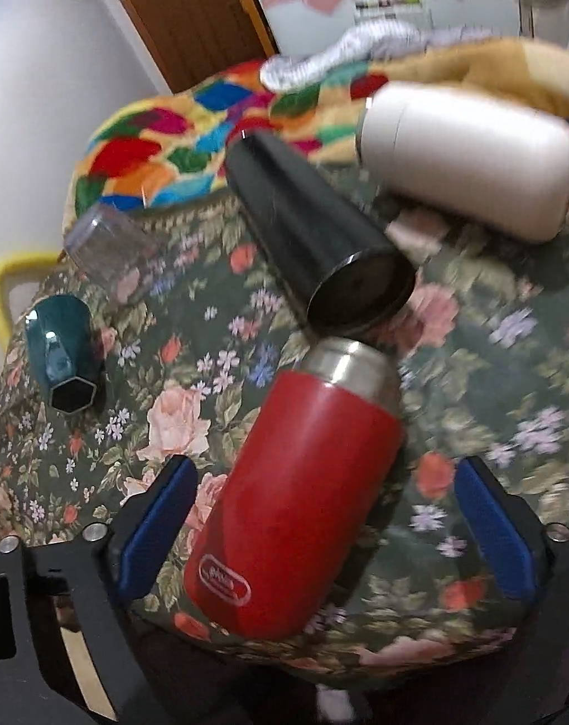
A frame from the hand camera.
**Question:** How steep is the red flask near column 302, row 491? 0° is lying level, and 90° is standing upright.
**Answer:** 0°

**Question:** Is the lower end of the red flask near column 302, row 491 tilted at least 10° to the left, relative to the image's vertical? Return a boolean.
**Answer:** true

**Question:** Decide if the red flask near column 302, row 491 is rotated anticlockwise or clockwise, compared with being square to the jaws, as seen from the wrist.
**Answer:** clockwise

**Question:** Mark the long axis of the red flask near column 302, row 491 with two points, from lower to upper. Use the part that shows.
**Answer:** column 233, row 632 and column 367, row 346

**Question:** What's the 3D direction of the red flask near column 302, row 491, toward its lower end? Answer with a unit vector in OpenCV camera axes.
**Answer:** (-0.44, 0.87, -0.24)

